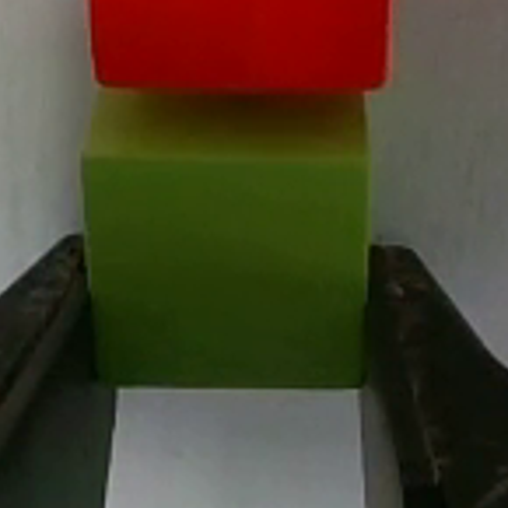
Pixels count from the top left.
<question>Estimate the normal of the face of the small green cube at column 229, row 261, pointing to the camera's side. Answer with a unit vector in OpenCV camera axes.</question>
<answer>(-0.06, 0.55, -0.83)</answer>
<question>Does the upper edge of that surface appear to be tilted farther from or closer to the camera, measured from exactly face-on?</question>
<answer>closer</answer>
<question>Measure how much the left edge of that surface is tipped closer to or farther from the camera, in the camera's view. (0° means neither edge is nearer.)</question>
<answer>5 deg farther</answer>
